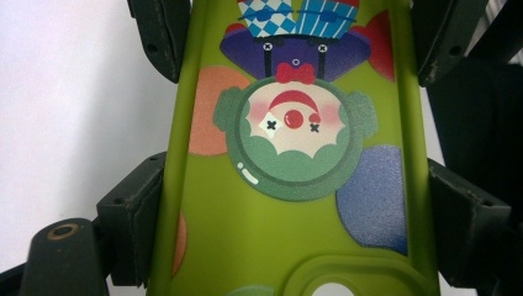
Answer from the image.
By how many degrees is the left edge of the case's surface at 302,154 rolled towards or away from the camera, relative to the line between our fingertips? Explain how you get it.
Normal (right, down, forward): [-0.03, -0.26, -0.97]
Line between the fingertips: [1.00, 0.01, 0.00]
Result: Away by 2°
